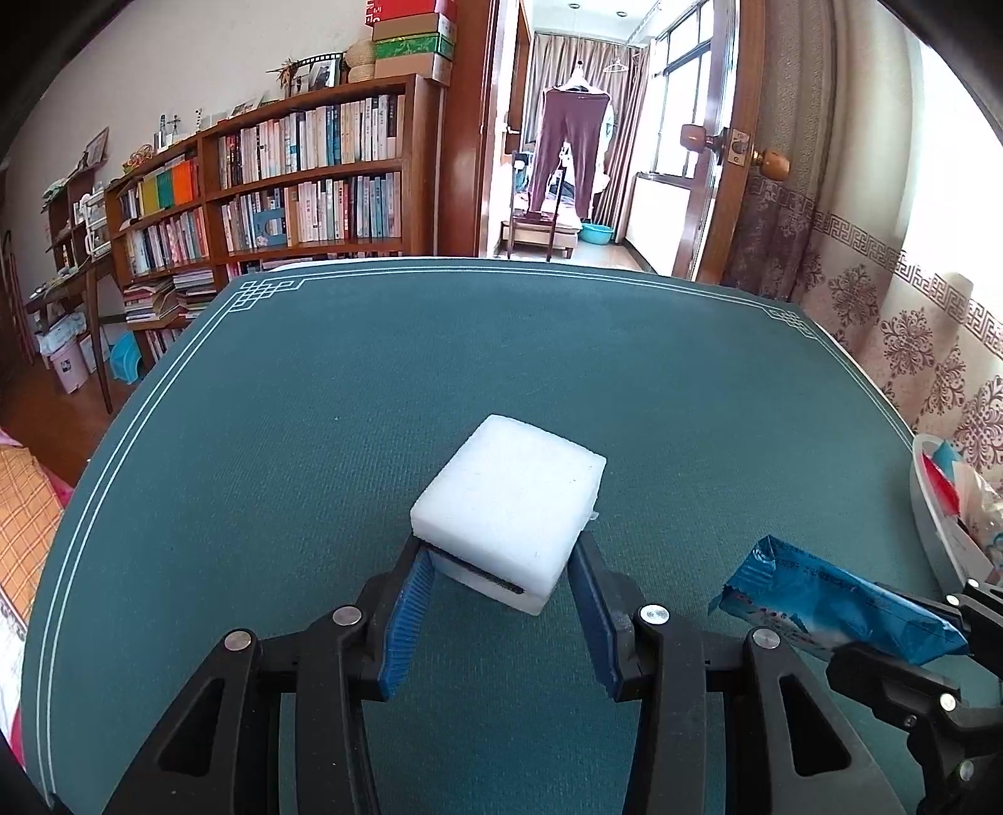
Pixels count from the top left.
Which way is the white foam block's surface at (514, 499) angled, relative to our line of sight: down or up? Up
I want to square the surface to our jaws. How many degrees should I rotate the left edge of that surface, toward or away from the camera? Turn it 4° away from the camera
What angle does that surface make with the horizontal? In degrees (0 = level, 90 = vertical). 2°
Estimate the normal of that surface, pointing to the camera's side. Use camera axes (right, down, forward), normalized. x=0.08, y=-0.73, z=-0.68
